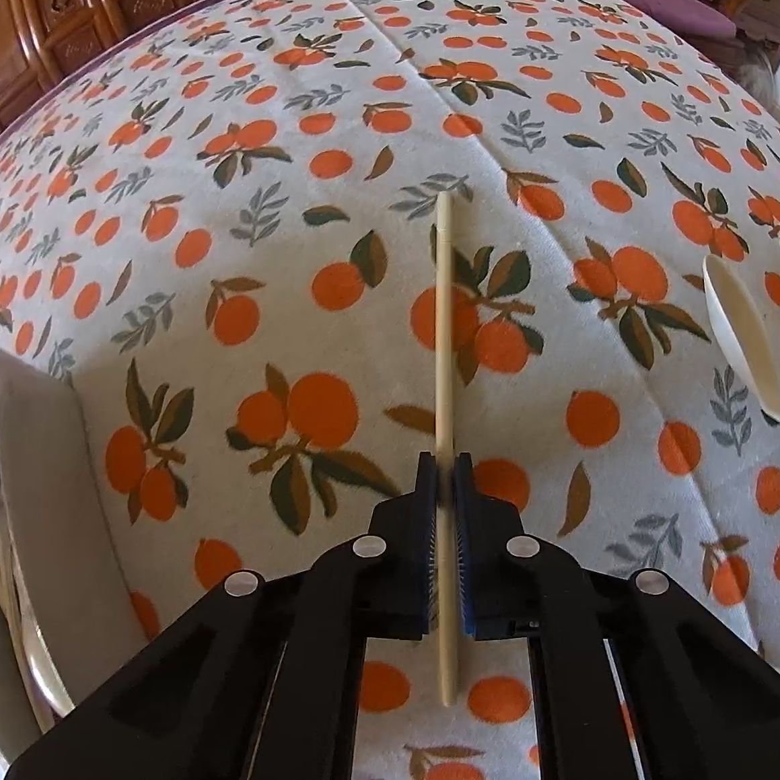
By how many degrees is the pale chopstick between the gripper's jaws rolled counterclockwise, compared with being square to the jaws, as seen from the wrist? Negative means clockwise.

1

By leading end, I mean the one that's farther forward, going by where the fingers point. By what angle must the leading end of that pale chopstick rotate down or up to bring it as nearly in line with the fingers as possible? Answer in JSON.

{"turn": "down", "degrees": 56}

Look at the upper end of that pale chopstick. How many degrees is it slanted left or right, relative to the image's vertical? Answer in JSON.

{"direction": "left", "degrees": 1}

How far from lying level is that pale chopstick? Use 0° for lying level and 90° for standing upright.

1°.

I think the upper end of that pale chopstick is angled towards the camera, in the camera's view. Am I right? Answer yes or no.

No.

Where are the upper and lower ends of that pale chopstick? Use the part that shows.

<442, 191> and <448, 705>

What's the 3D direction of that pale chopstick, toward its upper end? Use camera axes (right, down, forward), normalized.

[0.03, -0.96, 0.26]

